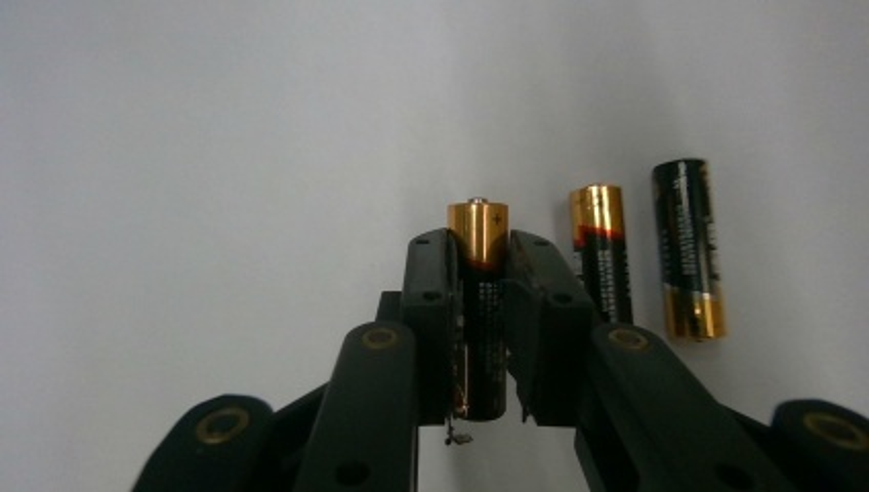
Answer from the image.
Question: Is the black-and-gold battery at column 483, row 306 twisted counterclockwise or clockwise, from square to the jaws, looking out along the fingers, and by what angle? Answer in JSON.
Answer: {"direction": "none", "degrees": 0}

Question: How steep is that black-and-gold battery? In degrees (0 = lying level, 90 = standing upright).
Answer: 4 degrees

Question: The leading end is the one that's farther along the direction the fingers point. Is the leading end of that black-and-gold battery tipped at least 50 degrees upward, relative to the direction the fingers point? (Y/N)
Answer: Y

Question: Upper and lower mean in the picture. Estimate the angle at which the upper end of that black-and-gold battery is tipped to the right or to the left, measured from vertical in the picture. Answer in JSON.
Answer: {"direction": "right", "degrees": 1}

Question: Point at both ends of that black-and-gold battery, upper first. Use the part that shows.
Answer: column 484, row 199 and column 481, row 419

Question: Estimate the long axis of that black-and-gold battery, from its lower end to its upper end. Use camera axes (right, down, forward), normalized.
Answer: [0.01, -1.00, 0.02]

